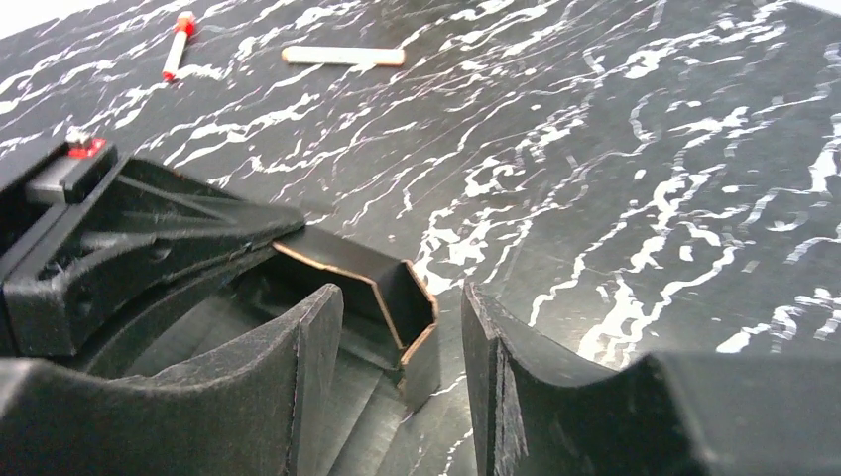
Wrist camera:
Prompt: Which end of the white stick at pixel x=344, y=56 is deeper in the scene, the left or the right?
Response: left

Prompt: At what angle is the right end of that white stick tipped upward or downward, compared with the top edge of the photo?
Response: down by 2°

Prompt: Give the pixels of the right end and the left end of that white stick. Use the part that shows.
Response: x=405, y=58 and x=282, y=54

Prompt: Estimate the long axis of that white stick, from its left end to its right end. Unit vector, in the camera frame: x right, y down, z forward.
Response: x=0.97, y=0.12, z=-0.20

